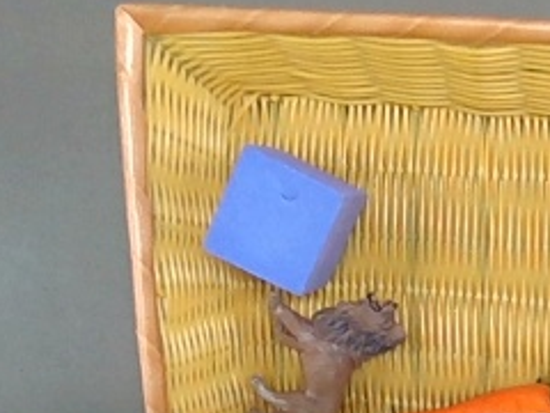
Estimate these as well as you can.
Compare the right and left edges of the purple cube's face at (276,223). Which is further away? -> left
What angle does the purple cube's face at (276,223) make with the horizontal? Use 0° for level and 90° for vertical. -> 5°
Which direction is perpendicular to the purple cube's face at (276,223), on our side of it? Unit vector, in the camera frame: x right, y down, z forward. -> x=-0.27, y=-0.01, z=-0.96
